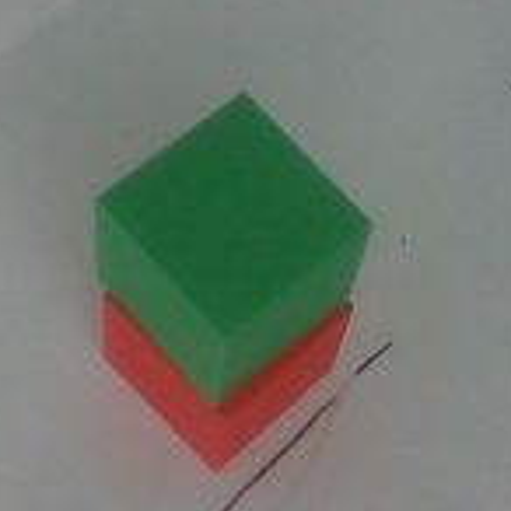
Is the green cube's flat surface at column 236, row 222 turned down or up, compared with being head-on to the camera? up
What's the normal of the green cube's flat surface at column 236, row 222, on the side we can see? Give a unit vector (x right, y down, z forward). (0.09, -0.26, -0.96)
